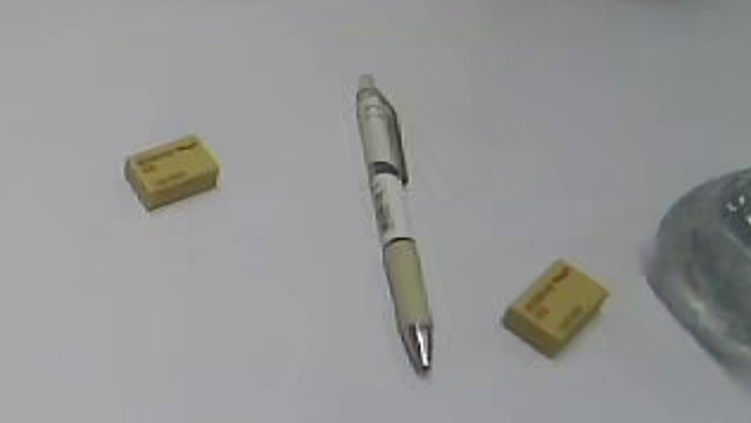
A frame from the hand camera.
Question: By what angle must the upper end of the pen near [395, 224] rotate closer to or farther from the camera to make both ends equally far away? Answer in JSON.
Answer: {"turn": "closer", "degrees": 41}

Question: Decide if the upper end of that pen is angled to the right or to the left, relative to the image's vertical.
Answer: left

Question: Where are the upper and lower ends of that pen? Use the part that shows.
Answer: [369, 75] and [421, 374]

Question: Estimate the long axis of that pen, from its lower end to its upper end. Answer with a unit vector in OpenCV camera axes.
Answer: x=-0.12, y=-0.75, z=0.65

